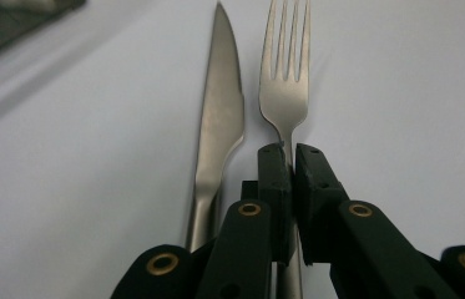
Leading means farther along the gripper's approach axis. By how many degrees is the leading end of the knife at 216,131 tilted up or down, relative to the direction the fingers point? 44 deg up.
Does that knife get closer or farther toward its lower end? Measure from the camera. Closer.
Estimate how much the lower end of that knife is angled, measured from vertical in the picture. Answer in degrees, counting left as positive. 8
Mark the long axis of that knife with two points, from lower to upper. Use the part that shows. 200,251 and 232,7
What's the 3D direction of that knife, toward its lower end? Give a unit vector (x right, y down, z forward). [-0.08, 0.88, -0.47]
